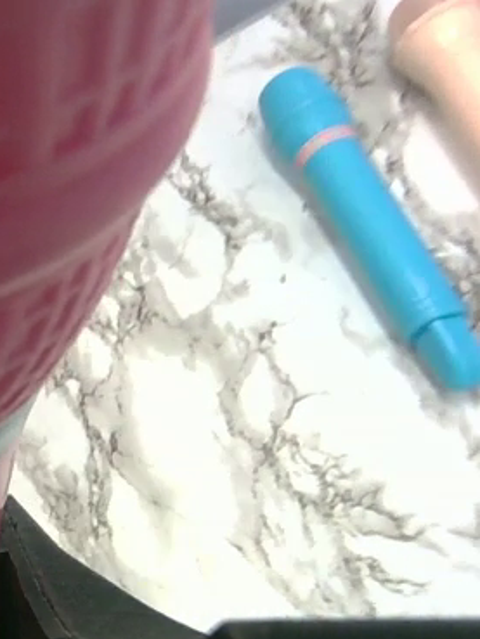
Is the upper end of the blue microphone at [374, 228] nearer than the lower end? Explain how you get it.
Ends: upper [279, 74]; lower [472, 388]
Axis, lower to upper (right, down, forward): x=-0.37, y=-0.82, z=0.43
Result: no

